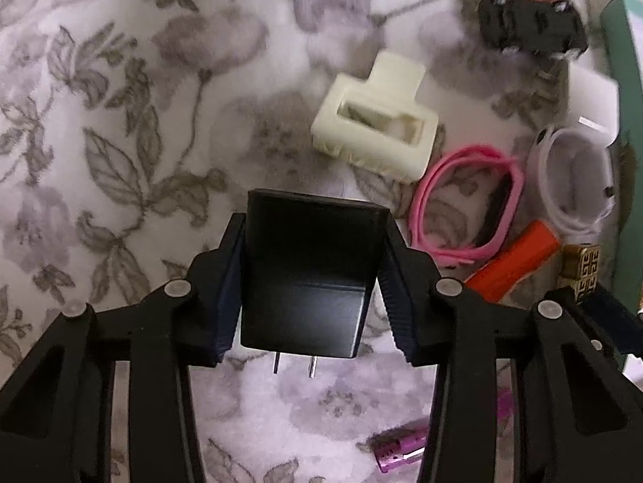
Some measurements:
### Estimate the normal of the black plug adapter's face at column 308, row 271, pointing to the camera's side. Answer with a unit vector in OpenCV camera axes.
(-0.04, 0.26, -0.96)

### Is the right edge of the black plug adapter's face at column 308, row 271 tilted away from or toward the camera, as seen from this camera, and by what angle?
5 deg toward

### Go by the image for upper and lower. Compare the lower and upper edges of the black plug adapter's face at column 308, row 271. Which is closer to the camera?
upper

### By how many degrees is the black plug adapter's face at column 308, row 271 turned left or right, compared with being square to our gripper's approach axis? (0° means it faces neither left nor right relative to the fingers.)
6 deg left

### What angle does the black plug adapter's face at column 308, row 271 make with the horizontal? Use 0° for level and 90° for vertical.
13 deg

